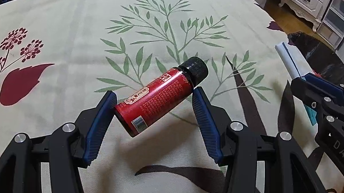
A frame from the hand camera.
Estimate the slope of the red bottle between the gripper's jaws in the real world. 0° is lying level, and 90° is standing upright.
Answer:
4 deg
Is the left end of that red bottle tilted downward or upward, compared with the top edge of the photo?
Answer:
downward
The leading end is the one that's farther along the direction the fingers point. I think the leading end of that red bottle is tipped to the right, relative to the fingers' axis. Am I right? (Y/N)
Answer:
Y
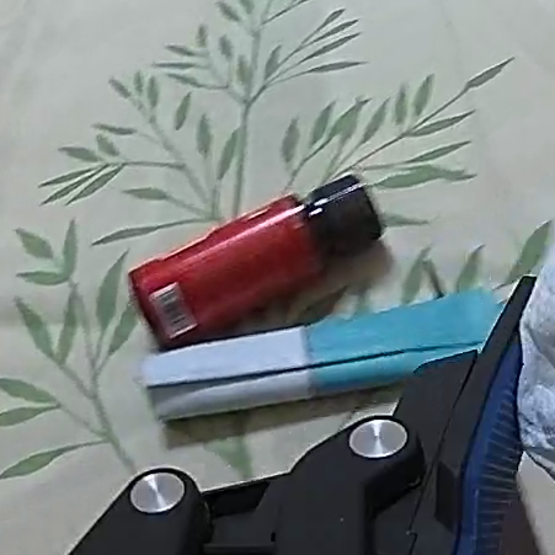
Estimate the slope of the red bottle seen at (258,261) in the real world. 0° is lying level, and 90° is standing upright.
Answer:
1 deg
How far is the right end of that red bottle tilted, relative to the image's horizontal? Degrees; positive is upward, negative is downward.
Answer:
28
